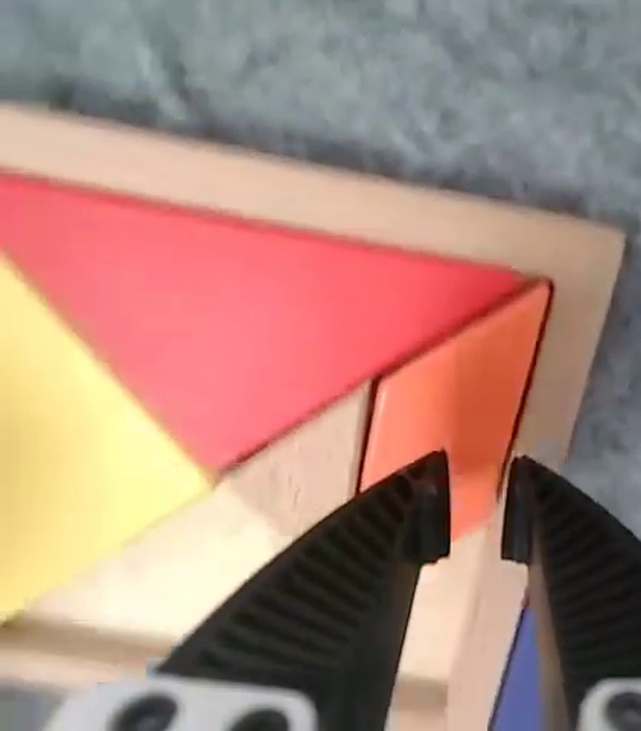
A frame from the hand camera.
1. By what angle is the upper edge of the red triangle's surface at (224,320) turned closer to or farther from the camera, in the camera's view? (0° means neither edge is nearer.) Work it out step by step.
Normal (right, down, forward): (-0.26, 0.39, -0.88)
Result: closer to the camera by 21°
